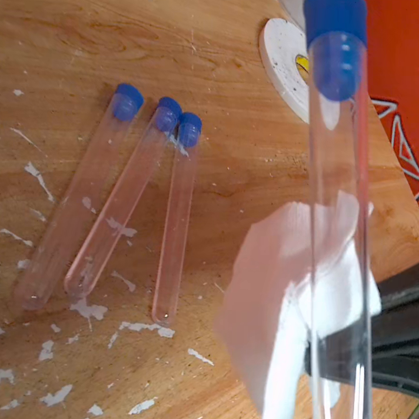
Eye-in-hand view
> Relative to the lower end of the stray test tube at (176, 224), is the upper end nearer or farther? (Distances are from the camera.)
farther
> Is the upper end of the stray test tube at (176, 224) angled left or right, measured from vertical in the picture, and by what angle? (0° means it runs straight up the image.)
7 deg right
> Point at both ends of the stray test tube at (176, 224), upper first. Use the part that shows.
(191, 113) and (163, 326)
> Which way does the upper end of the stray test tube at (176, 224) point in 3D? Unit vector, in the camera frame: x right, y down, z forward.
x=0.11, y=-0.78, z=0.61
